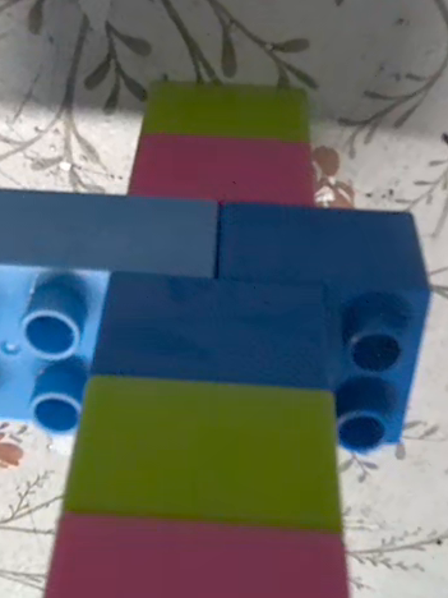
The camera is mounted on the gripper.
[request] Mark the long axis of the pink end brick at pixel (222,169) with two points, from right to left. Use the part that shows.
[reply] (315,175) and (129,164)
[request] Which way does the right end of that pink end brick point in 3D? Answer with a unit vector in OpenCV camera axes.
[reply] (1.00, 0.05, 0.03)
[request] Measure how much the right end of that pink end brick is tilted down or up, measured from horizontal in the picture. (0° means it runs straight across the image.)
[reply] 3° down
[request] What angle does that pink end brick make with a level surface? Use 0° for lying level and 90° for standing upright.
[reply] 2°
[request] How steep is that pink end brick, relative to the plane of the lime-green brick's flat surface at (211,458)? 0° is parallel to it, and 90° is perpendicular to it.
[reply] 1°
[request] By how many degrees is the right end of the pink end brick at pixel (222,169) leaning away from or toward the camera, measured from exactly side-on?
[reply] 1° away from the camera
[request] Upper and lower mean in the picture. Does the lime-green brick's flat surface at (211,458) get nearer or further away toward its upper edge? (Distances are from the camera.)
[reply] further away
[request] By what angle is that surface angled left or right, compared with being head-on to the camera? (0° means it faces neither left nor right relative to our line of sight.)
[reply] 5° right
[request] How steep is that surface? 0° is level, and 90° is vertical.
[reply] 89°
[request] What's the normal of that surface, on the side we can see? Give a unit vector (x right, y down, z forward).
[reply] (0.07, -0.75, -0.66)
